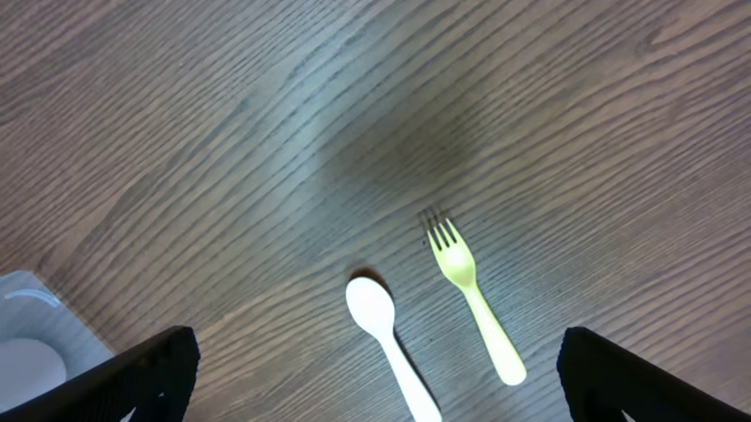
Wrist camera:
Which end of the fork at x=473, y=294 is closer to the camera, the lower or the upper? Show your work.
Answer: Ends: lower x=517, y=384; upper x=433, y=216
Axis, upper to lower (right, down, forward): (0.46, 0.85, 0.23)
Result: Upper.
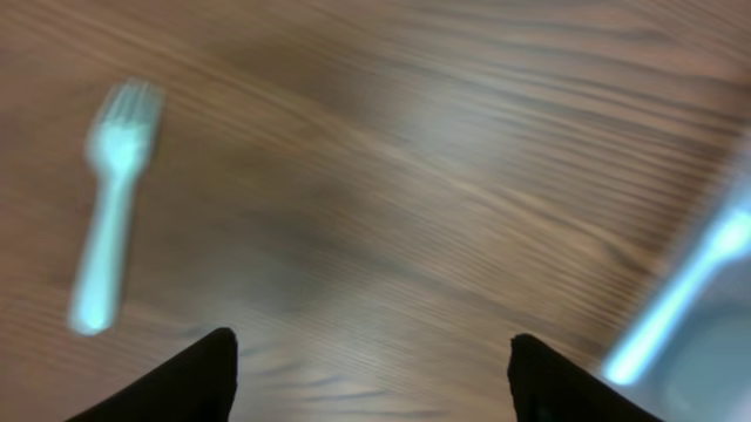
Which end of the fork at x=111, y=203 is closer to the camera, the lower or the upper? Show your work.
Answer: Ends: lower x=91, y=334; upper x=132, y=78
Axis, upper to lower (right, down, forward): (-0.29, 0.93, 0.20)
Result: Upper.
